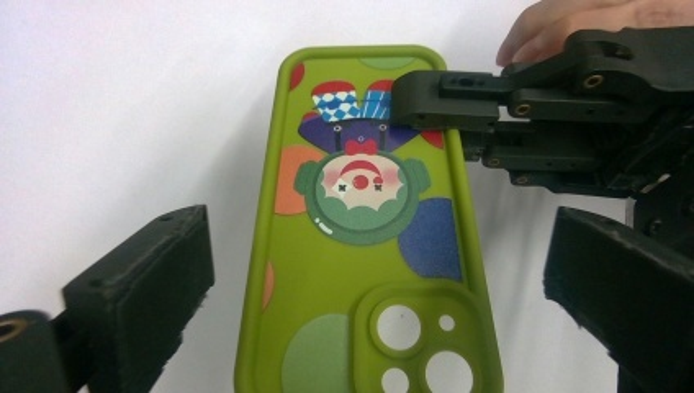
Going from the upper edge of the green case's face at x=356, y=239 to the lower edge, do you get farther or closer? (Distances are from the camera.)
Closer

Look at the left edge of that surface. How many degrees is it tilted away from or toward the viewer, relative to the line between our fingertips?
Away from the viewer by 2°

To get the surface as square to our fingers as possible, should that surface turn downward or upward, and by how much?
Turn it downward by 44°

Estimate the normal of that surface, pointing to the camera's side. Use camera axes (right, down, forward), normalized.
[-0.03, -0.44, -0.90]

